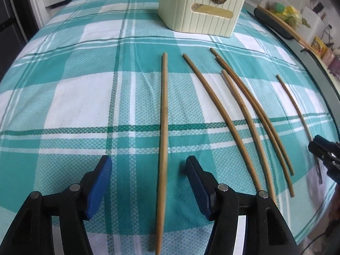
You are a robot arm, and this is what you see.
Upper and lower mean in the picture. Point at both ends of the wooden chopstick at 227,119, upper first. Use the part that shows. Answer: 183,54 and 259,190
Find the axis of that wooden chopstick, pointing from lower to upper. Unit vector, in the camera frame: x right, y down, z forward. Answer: [-0.36, -0.85, 0.38]
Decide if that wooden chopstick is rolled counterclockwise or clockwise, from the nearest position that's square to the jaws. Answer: counterclockwise
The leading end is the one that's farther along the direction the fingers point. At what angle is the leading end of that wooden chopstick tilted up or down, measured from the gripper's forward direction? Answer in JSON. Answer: {"direction": "up", "degrees": 45}
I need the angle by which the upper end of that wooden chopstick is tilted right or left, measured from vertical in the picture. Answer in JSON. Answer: {"direction": "left", "degrees": 29}
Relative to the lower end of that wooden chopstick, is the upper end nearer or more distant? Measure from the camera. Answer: more distant
